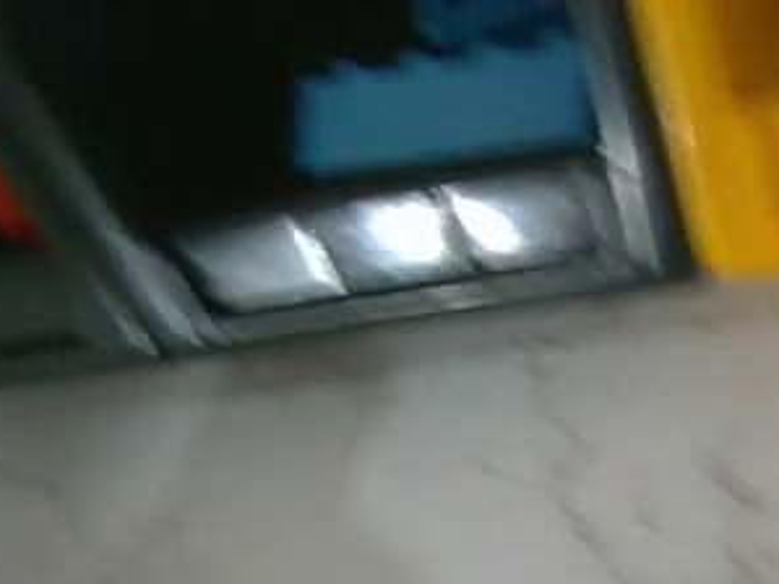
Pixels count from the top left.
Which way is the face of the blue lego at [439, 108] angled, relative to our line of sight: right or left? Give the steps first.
Normal (right, down, forward): (-0.53, -0.46, -0.72)
Result: left

